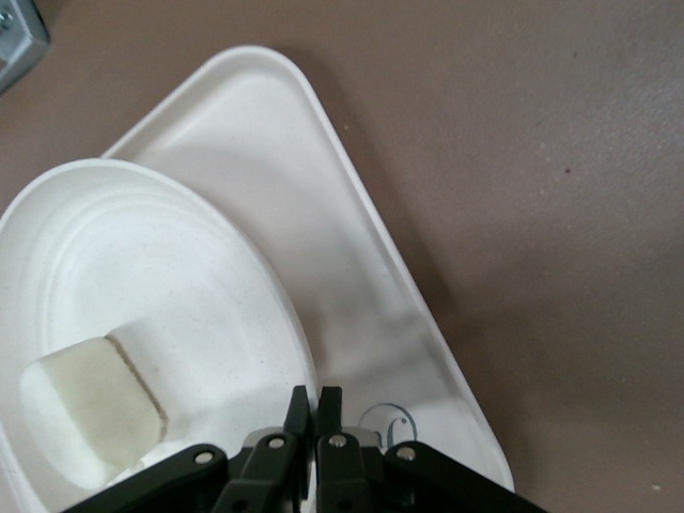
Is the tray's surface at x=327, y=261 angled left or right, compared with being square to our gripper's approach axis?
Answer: left
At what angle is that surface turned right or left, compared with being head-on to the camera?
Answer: left by 23 deg
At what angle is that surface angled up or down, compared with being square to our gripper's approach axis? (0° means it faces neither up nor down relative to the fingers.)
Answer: 0 deg
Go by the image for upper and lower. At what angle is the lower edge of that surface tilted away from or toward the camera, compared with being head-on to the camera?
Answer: away by 8 deg
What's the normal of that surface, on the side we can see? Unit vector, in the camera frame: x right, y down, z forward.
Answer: (-0.36, 0.11, -0.93)
